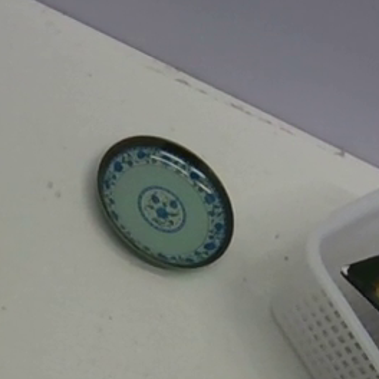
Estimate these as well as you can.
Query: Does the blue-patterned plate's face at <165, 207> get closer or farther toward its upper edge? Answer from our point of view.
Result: farther
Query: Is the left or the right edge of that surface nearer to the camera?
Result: left
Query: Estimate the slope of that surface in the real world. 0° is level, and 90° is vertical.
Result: 1 deg
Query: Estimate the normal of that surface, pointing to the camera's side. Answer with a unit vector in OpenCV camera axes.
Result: [0.49, -0.55, -0.68]
